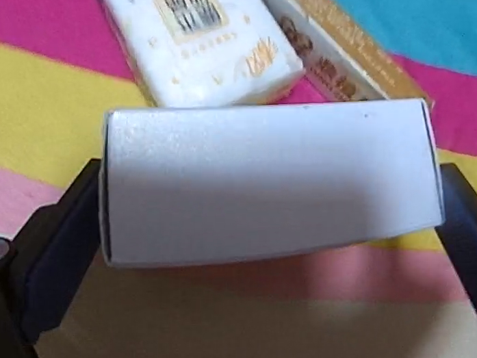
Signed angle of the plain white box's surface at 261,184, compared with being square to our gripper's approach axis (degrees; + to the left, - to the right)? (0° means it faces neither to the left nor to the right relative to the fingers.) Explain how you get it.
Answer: Normal (right, down, forward): (0.08, -0.11, -0.99)
Fingers: (0.06, -0.54, 0.84)
Result: -11
